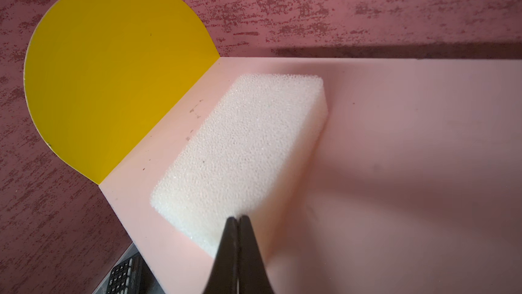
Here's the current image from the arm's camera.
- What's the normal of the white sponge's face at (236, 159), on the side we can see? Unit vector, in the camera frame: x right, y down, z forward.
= (-0.28, -0.54, -0.79)
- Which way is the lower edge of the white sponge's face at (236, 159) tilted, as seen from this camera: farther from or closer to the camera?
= Closer
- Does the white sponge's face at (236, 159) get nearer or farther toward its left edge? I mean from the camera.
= Farther
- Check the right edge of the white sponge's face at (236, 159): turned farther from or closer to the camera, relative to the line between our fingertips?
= Closer
